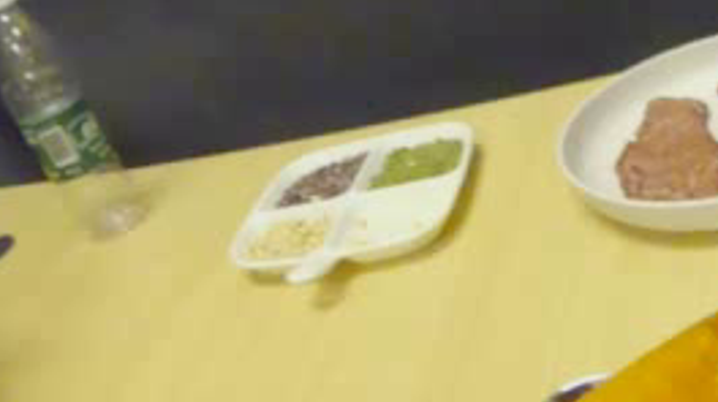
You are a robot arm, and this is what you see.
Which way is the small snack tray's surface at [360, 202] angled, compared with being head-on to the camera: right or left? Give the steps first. Normal (right, down, forward): x=-0.42, y=-0.81, z=-0.41
Result: Left
